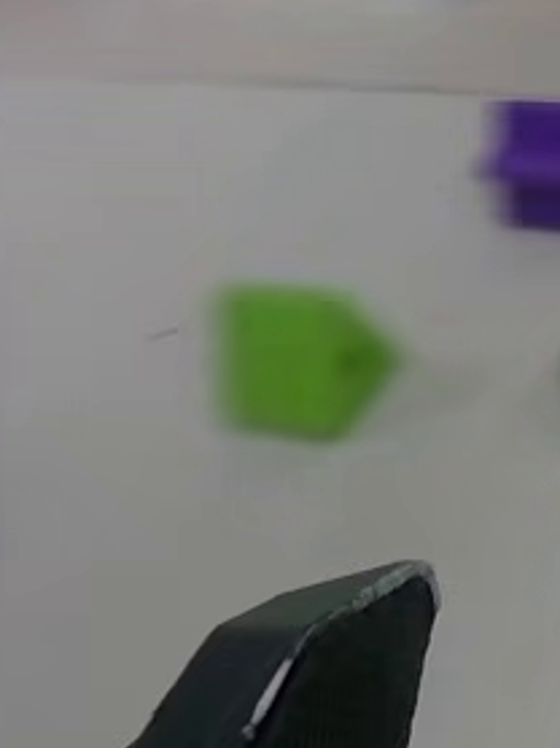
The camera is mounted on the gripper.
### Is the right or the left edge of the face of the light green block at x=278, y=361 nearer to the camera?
Right

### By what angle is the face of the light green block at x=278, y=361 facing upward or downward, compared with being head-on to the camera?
27 degrees down

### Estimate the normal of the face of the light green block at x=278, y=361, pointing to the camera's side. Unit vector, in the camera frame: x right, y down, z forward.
[-0.50, 0.40, -0.77]

